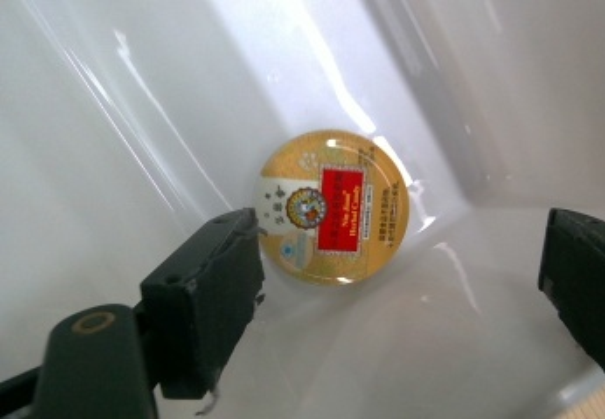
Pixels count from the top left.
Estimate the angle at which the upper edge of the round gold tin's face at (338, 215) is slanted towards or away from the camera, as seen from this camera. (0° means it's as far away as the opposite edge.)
8° towards the camera

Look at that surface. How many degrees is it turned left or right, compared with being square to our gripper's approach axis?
9° right

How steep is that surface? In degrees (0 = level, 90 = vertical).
1°

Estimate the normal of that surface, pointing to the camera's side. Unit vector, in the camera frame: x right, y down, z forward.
(-0.02, 0.11, -0.99)

